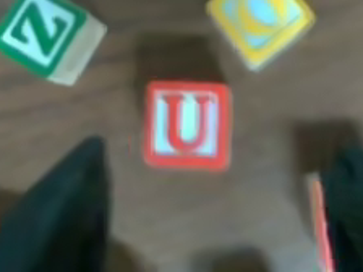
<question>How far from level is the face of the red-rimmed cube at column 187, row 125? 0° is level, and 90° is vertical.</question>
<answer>2 deg</answer>
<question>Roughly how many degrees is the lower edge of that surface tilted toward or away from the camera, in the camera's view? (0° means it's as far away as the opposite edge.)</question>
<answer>2 deg toward the camera</answer>
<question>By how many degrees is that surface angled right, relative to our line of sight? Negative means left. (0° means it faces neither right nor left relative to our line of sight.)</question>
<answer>-6</answer>
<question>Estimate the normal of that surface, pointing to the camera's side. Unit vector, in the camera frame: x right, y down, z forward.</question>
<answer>(-0.11, -0.01, -0.99)</answer>
